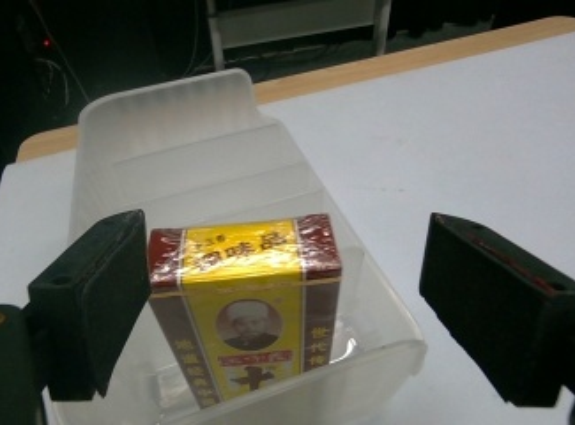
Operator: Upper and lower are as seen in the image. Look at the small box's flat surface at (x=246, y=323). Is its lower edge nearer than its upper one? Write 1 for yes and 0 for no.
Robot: 0
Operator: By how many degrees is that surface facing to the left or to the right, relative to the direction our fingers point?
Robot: To the right by 2°
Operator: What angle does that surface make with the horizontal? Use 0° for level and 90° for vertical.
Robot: 87°
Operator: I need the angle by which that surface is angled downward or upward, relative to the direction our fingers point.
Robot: Downward by 24°
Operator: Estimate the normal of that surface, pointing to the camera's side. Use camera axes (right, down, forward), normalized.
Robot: [0.10, 0.66, -0.74]
